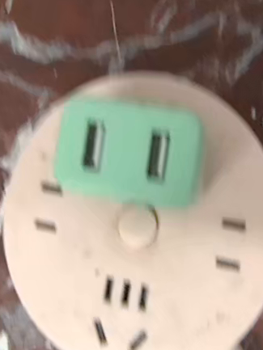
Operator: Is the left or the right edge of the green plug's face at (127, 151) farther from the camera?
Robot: Left
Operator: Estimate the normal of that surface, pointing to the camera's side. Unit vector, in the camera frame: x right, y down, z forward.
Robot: [-0.19, 0.01, -0.98]
